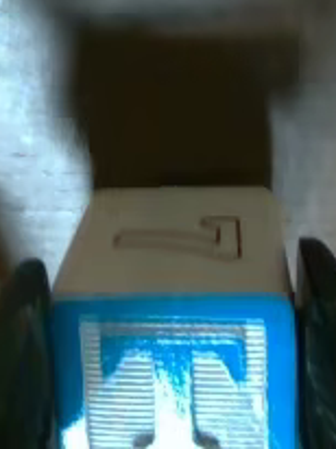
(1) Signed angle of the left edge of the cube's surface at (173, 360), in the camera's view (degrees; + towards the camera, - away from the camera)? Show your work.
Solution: Normal (right, down, forward): (-0.07, 0.36, -0.93)
Result: -4
